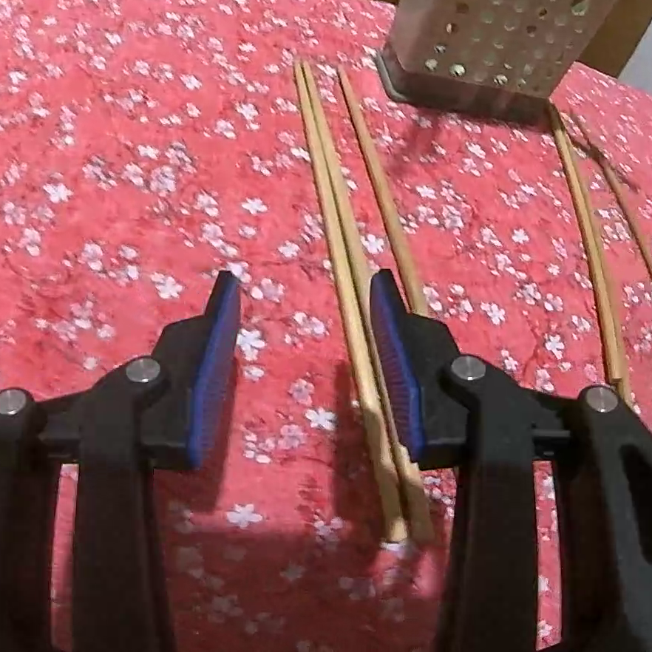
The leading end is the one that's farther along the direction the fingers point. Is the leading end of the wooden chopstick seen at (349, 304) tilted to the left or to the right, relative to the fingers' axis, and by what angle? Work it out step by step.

Ends: upper (296, 63); lower (397, 542)
Axis, lower to upper (right, down, forward): x=-0.17, y=-0.92, z=0.35
Fingers: x=-0.05, y=-0.57, z=0.82
Result: left by 10°

